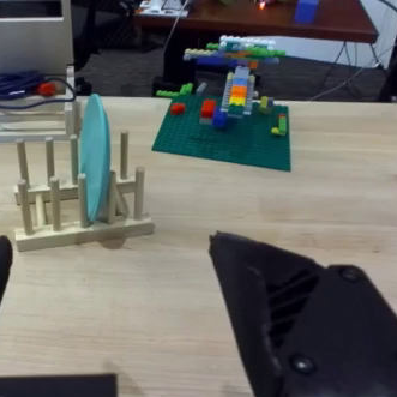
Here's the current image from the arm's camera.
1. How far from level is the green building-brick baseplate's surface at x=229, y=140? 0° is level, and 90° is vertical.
1°.
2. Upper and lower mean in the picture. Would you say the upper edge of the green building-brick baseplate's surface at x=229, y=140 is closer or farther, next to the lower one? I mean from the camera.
Farther.
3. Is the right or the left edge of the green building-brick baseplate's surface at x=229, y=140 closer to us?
The left edge.
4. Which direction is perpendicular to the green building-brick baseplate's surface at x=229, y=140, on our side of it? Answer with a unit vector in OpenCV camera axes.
x=0.12, y=-0.77, z=-0.63
